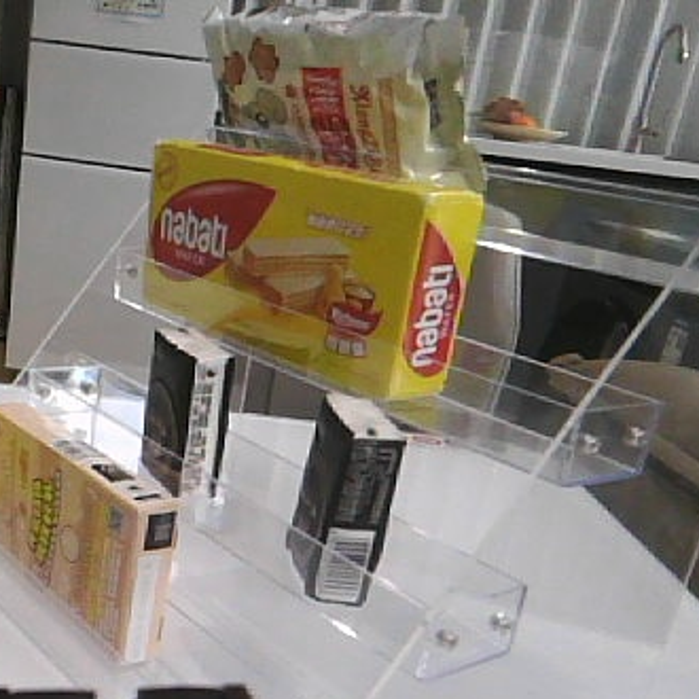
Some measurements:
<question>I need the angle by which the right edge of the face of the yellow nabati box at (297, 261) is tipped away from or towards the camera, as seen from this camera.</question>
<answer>47° towards the camera.</answer>
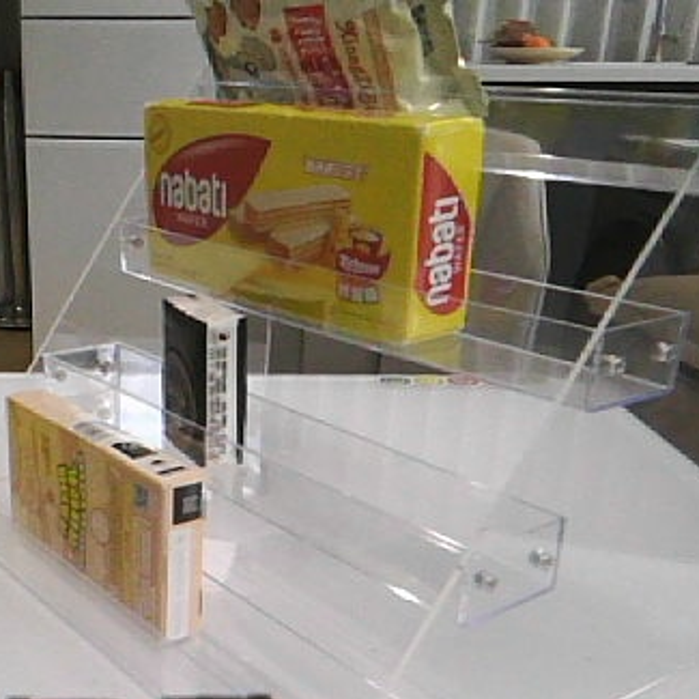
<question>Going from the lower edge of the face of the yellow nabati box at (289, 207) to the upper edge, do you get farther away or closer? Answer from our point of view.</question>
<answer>Closer.</answer>
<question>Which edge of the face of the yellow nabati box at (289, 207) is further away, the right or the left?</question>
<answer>The left edge.</answer>
